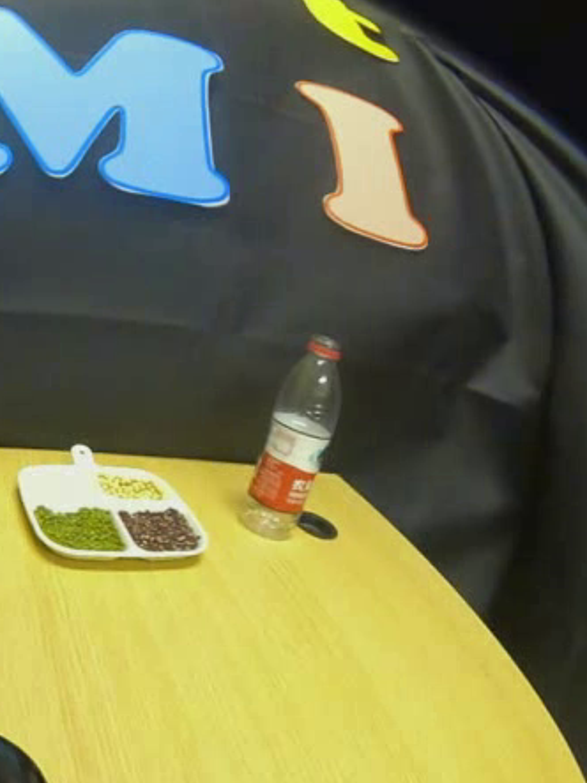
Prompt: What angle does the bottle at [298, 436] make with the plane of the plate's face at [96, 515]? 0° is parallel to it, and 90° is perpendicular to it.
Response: 77 degrees

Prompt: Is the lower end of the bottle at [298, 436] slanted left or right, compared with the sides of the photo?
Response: Left

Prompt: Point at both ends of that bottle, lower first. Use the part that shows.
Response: [261, 535] and [325, 336]

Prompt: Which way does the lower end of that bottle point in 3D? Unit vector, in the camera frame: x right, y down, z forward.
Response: [-0.30, 0.95, 0.01]

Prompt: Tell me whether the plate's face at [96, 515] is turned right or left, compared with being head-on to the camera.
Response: Right

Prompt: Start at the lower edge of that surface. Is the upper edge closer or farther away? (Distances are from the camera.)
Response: Farther away

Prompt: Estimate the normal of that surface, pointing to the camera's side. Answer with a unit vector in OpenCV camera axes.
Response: [0.30, -0.93, -0.23]

